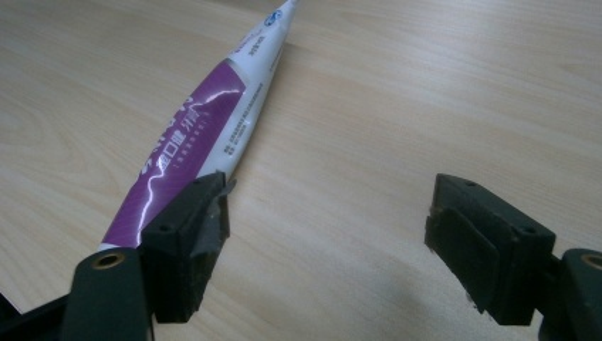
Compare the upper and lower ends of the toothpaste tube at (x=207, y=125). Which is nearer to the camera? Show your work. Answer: Ends: upper (x=300, y=5); lower (x=109, y=254)
Axis, lower to upper (right, down, forward): (0.41, -0.78, 0.47)
Result: The lower end.
